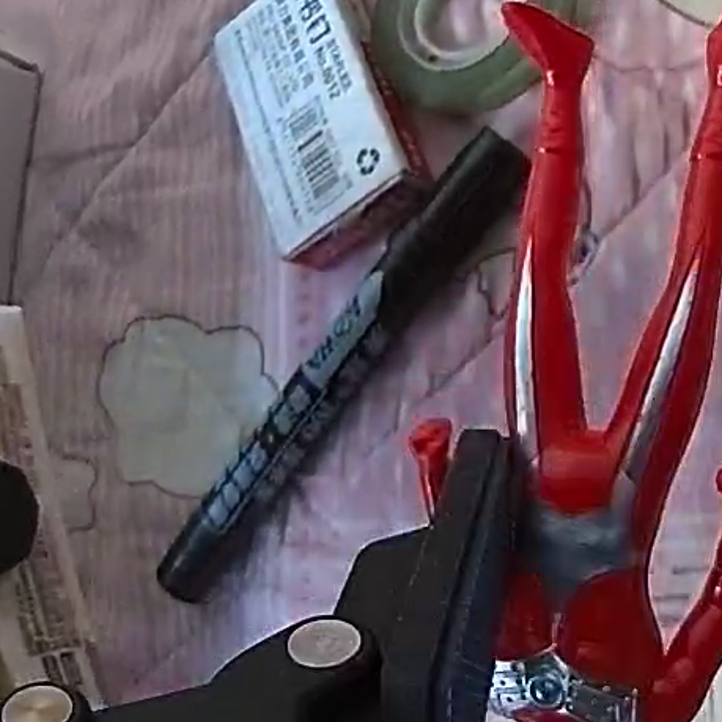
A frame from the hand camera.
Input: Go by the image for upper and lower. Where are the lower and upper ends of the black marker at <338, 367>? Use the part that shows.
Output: <168, 592> and <515, 146>
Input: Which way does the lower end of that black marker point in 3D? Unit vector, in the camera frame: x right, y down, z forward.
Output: (-0.60, 0.75, 0.29)
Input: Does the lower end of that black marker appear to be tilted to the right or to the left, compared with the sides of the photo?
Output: left
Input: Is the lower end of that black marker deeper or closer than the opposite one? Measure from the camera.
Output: deeper
